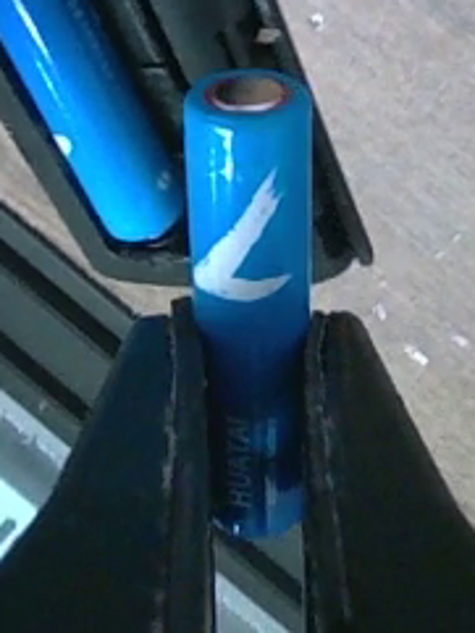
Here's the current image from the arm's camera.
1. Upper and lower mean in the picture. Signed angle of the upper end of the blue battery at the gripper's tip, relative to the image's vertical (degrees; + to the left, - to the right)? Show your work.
Ends: upper (x=236, y=71); lower (x=264, y=537)
Result: 3
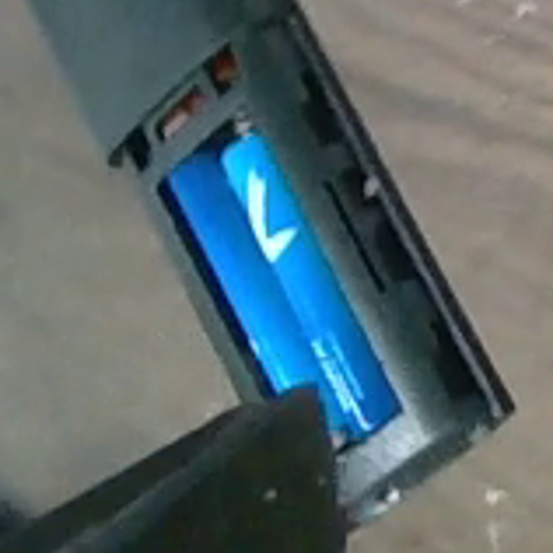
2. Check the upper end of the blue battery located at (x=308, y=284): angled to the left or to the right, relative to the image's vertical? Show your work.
Ends: upper (x=237, y=138); lower (x=379, y=428)
Result: left
